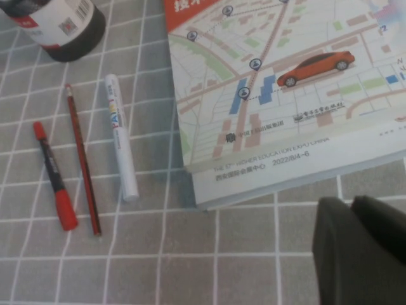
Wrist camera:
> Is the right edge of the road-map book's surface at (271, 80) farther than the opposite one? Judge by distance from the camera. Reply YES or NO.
NO
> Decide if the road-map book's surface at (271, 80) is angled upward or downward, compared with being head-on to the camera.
Up.
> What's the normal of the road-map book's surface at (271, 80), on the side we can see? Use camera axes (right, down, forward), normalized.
x=-0.32, y=-0.41, z=-0.85
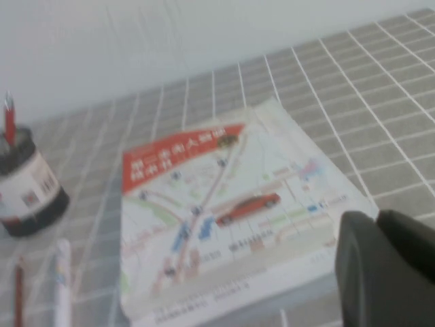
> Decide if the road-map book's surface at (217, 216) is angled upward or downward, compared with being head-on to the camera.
Up.
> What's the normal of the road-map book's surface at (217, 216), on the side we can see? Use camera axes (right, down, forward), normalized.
x=-0.30, y=-0.79, z=-0.53
